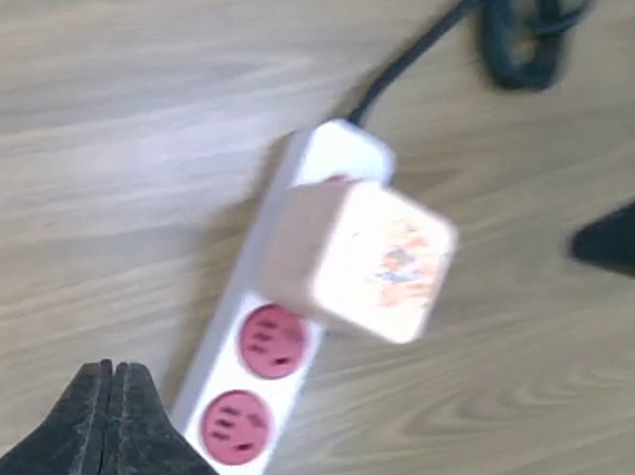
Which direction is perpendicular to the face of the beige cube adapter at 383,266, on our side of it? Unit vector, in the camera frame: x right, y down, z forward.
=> (0.50, 0.01, -0.87)
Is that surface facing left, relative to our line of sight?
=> no
